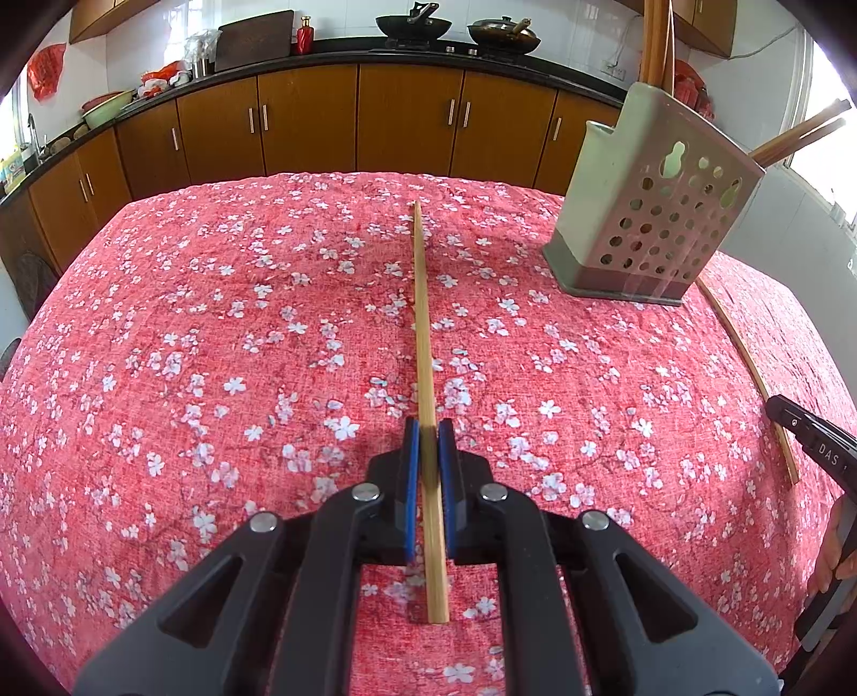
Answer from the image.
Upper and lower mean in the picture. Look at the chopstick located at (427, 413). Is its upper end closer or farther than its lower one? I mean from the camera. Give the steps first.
Ends: upper (416, 199); lower (438, 623)
Axis, lower to upper (right, down, forward): [-0.05, -0.79, 0.62]
Result: Farther.
